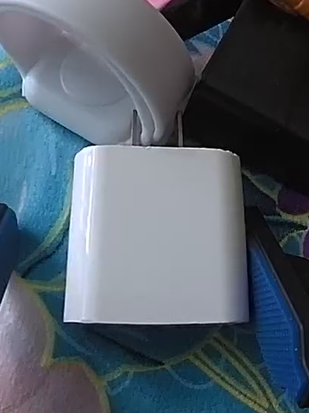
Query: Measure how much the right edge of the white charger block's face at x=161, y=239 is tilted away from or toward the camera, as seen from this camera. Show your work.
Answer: Normal (right, down, forward): [0.08, -0.30, -0.95]
Result: Away by 6 degrees.
